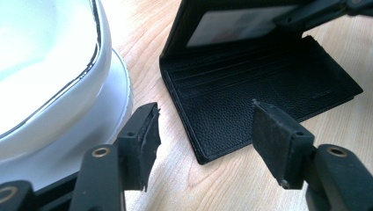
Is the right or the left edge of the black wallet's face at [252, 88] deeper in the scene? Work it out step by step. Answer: Normal (right, down, forward): [0.14, -0.43, -0.89]
Result: the right edge
